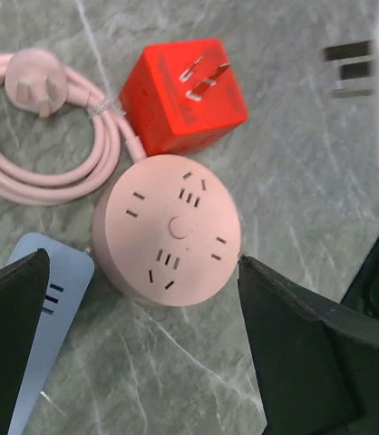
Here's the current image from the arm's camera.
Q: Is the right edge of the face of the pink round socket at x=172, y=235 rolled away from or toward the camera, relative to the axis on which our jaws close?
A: away from the camera
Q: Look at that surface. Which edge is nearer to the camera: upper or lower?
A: the lower edge
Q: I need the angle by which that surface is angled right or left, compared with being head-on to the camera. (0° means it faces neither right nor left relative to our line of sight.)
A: 28° right
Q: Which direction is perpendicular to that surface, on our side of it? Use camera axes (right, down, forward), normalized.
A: x=0.51, y=-0.19, z=-0.84
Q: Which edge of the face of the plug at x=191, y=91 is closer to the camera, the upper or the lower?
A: the lower edge
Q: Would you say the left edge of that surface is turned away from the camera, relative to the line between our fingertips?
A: no
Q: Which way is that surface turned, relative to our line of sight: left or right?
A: right
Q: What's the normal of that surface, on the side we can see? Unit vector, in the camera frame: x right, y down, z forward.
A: x=0.45, y=-0.18, z=-0.87
